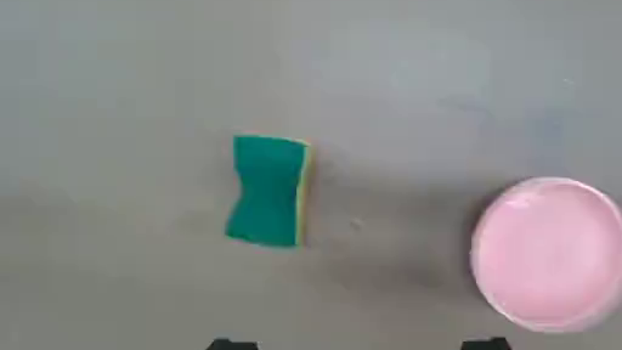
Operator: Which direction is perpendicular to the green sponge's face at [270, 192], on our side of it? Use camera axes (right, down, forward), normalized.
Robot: (-0.25, 0.13, -0.96)
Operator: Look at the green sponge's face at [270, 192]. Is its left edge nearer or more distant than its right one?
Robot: More distant
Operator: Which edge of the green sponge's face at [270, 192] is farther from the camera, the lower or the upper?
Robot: Lower
